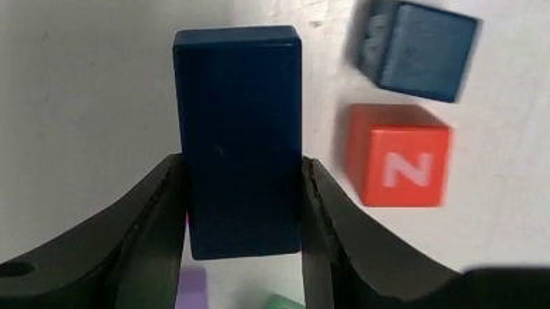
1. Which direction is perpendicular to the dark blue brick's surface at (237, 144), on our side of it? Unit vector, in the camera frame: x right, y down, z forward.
(0.08, 0.45, -0.89)
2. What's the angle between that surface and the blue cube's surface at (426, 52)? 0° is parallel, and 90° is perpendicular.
7 deg
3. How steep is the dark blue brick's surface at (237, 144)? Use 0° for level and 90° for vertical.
7 deg
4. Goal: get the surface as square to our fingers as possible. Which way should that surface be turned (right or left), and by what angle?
turn it 5 deg left
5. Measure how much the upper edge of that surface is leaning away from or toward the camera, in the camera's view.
26 deg toward
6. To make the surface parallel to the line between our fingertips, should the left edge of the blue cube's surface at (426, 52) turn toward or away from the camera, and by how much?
turn it 6 deg away from the camera
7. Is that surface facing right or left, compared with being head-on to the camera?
right
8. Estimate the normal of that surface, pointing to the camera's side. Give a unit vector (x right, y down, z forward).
(0.11, 0.33, -0.94)
